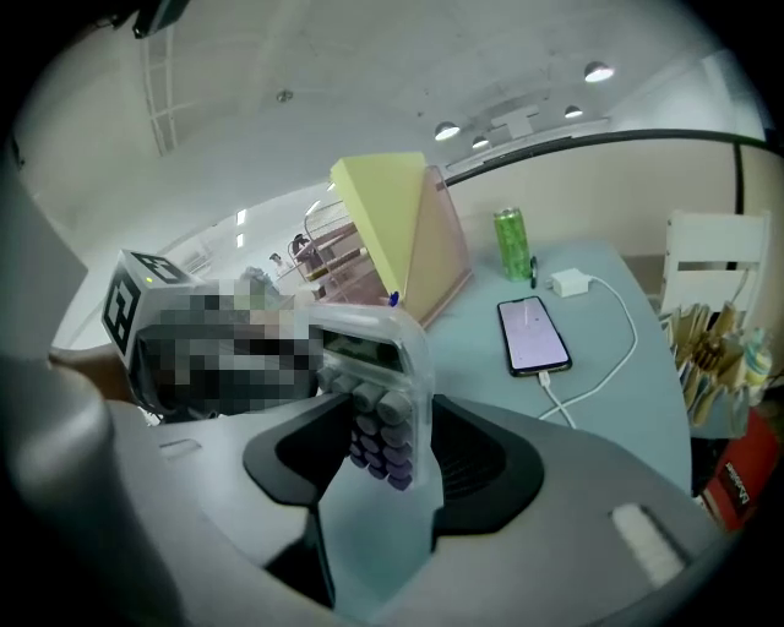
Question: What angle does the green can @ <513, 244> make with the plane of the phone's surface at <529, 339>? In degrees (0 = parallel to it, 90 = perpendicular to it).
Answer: 88 degrees

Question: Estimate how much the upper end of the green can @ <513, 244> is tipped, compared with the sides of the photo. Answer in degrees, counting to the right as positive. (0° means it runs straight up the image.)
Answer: -10

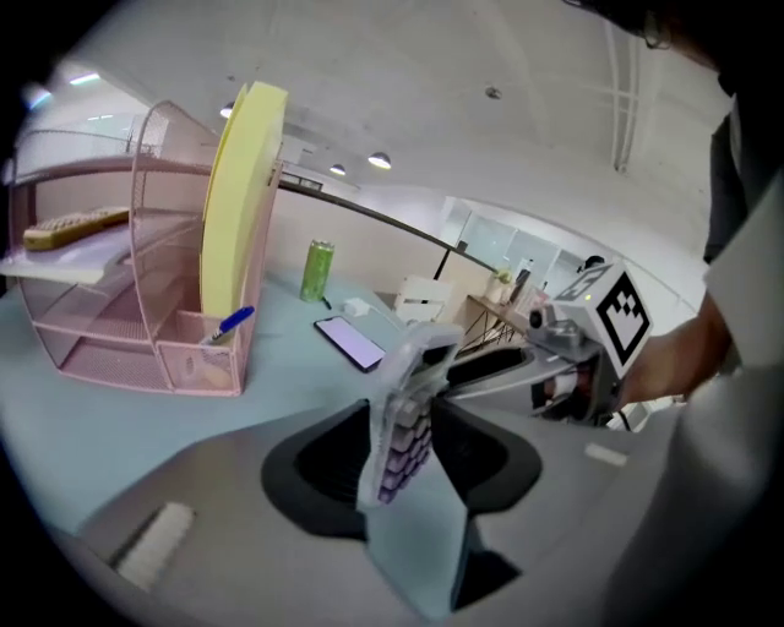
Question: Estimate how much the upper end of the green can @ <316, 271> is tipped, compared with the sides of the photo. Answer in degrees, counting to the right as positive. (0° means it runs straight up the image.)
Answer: 14

